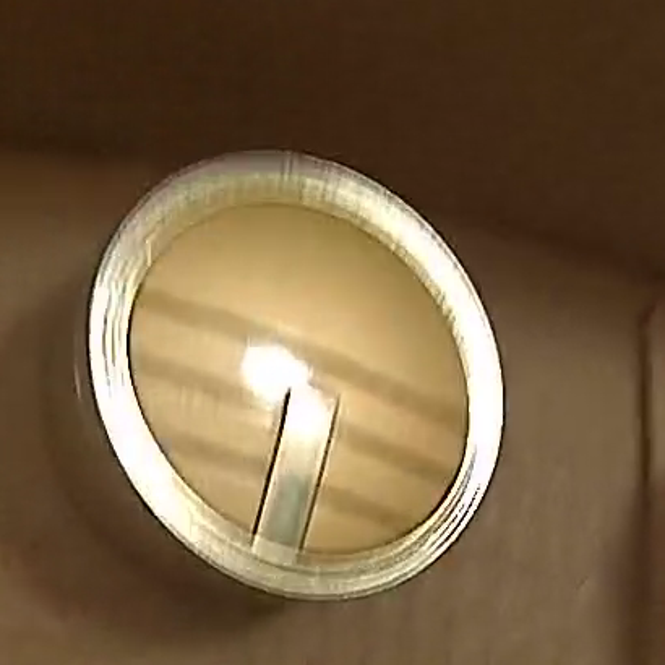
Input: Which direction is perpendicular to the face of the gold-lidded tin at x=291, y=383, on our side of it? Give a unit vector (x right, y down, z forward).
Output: x=0.45, y=-0.29, z=-0.84
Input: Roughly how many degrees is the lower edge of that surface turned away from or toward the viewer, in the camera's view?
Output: 16° toward
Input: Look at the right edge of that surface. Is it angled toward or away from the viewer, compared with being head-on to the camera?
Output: away
